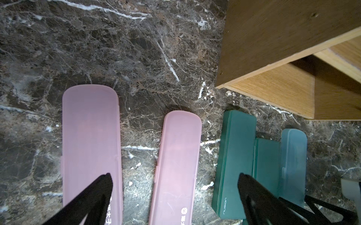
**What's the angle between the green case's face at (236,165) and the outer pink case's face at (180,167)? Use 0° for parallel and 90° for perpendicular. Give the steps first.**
Normal (right, down, forward): [0.28, -0.10, -0.95]
Other normal: [0.29, -0.08, -0.95]
Result: 1 degree

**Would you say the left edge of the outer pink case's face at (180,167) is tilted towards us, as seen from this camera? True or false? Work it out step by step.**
Normal (right, down, forward): [0.29, -0.08, -0.95]
Result: true

